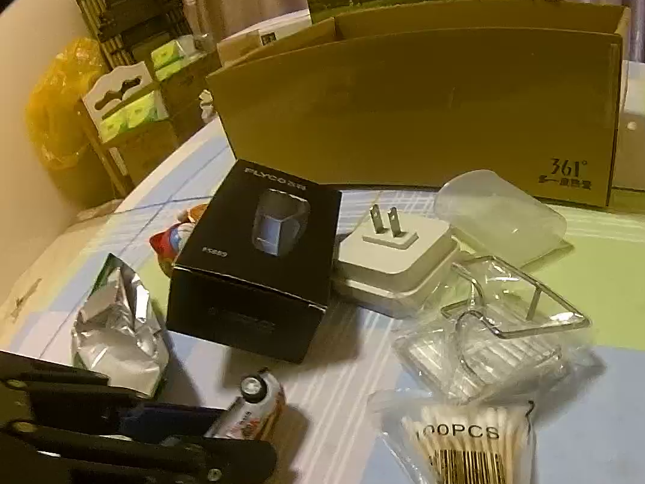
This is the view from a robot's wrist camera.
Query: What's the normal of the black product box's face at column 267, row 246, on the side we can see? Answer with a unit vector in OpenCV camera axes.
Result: x=0.35, y=-0.77, z=-0.53
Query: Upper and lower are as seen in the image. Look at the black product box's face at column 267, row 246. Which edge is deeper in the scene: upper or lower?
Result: upper
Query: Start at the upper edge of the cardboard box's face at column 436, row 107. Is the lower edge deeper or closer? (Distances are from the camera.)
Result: deeper
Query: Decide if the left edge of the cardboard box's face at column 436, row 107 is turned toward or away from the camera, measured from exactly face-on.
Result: away
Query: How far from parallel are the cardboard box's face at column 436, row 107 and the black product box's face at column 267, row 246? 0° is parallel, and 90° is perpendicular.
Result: 70°
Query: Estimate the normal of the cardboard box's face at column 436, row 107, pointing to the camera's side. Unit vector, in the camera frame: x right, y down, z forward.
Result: x=-0.50, y=0.62, z=-0.60
